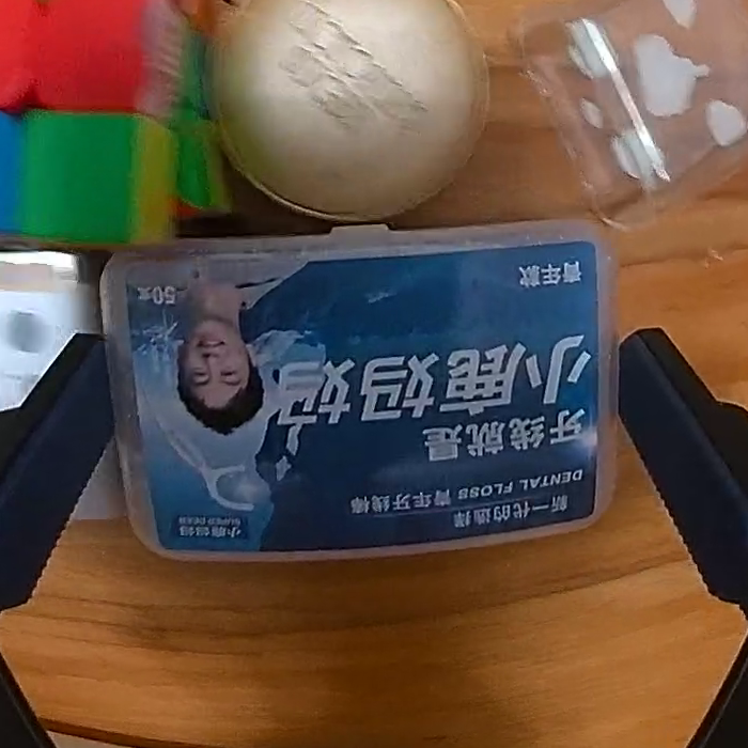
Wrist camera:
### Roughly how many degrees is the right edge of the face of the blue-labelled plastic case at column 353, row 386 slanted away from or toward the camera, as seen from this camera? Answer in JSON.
{"direction": "away", "degrees": 3}

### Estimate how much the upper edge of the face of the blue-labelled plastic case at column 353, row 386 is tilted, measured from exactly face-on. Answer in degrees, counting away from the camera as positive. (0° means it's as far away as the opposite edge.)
-15

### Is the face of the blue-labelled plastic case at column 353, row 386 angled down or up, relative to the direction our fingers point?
up

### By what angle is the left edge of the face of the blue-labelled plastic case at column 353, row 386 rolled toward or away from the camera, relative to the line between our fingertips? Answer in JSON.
{"direction": "toward", "degrees": 4}

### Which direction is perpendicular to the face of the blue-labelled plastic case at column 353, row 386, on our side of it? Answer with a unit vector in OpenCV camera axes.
[0.08, 0.25, -0.97]

